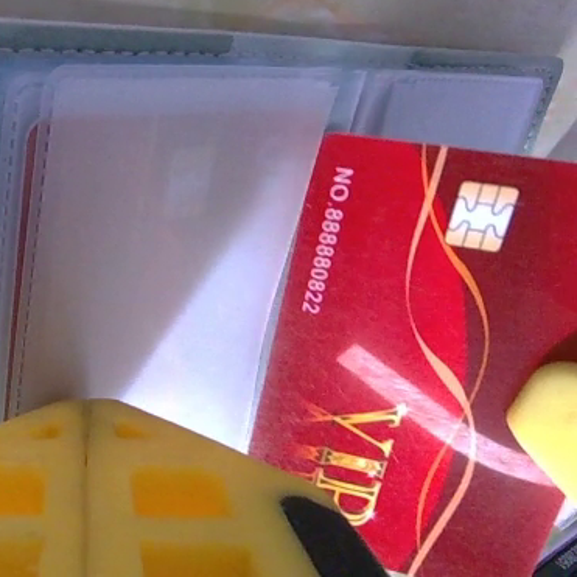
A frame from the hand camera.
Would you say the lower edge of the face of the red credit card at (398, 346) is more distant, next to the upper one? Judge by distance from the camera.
Yes
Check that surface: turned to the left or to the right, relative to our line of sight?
To the left
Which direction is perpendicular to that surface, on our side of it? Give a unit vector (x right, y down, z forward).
x=-0.27, y=0.34, z=-0.90
